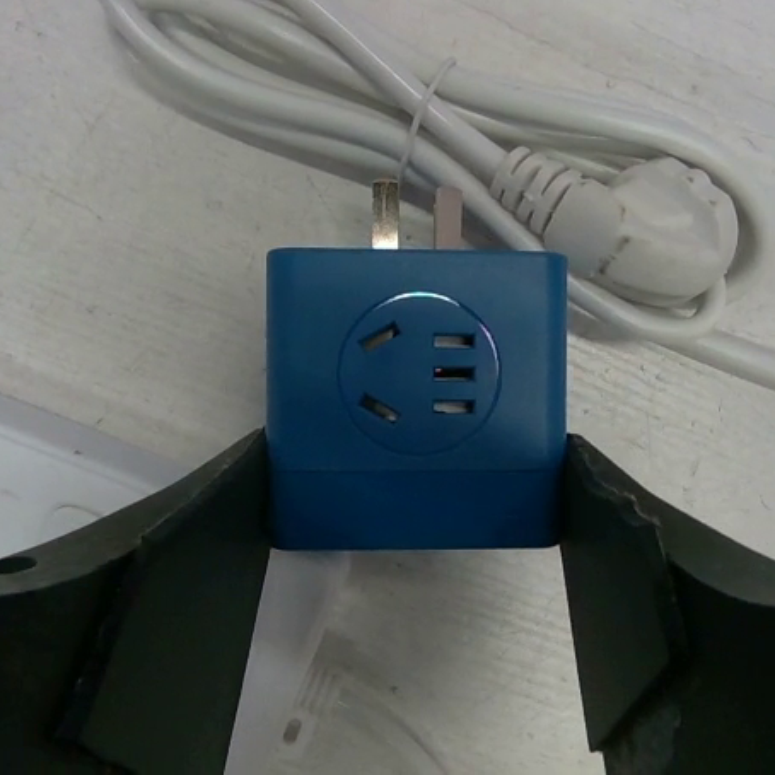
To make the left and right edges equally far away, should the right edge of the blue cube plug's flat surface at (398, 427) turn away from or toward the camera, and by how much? Turn it 2 deg toward the camera
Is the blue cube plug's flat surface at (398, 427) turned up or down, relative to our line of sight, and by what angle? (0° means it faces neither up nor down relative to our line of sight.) 8 deg down
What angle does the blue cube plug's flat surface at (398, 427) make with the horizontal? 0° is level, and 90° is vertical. 3 deg
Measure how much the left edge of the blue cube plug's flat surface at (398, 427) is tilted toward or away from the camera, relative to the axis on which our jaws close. 6 deg toward the camera
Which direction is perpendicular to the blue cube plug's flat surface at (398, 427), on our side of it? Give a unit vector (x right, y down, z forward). x=0.01, y=0.08, z=-1.00
